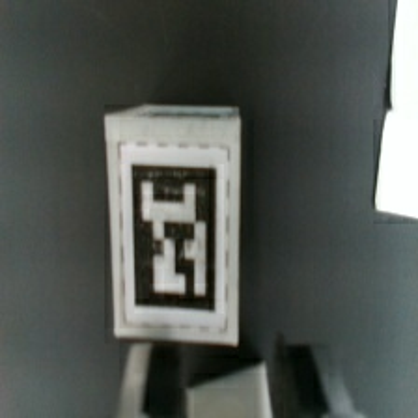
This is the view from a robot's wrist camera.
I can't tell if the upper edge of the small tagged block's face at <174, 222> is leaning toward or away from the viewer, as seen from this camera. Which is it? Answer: Toward
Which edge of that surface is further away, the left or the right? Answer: Left
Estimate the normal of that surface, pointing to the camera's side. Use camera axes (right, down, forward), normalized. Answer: x=-0.08, y=0.25, z=-0.97
